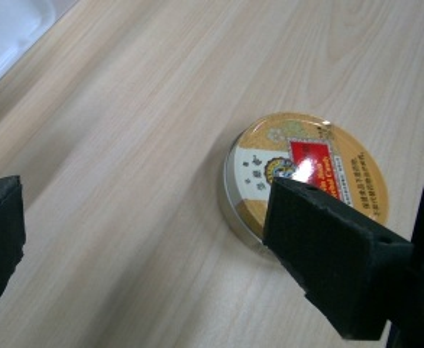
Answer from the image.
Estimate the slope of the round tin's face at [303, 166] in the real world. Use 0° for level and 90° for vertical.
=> 1 degree.
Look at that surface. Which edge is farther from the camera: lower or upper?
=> Upper.
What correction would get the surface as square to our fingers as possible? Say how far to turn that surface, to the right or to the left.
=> Turn it 5 degrees left.
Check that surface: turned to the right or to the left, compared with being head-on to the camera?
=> Right.
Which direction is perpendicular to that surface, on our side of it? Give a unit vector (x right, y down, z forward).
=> x=0.32, y=-0.40, z=-0.86
